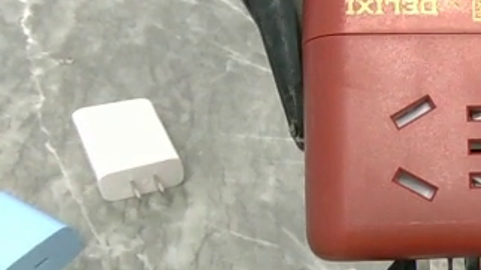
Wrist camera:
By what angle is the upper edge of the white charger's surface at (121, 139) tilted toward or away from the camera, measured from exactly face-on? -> away by 46 degrees
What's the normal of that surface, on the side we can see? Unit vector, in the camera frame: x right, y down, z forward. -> x=-0.01, y=-0.72, z=-0.70
